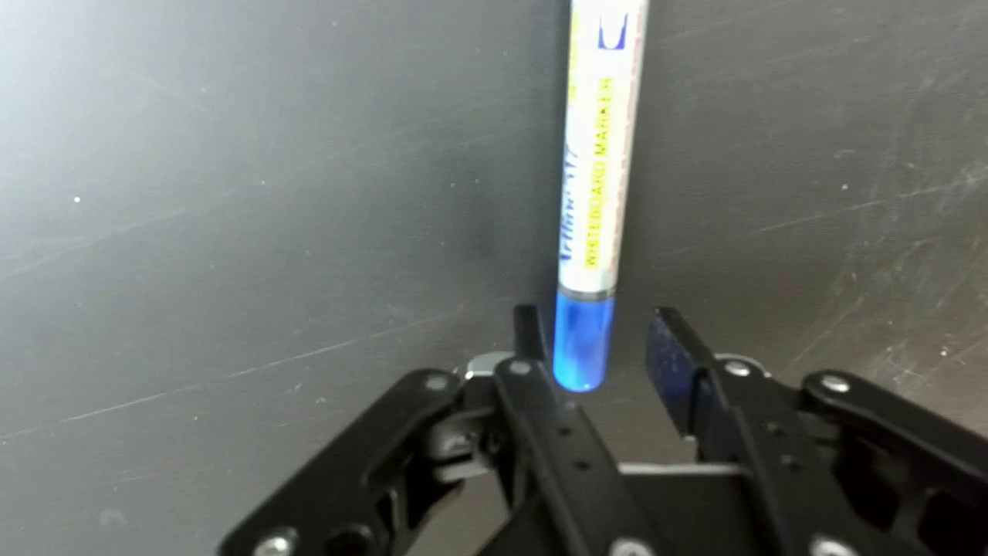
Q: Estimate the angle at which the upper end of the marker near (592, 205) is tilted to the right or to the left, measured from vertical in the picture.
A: Right by 5°
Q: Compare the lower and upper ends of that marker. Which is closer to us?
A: Upper
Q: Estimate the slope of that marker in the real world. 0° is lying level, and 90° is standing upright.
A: 0°
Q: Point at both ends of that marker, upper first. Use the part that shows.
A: (612, 0) and (575, 391)
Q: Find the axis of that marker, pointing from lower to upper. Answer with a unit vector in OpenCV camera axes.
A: (0.01, -0.89, -0.46)
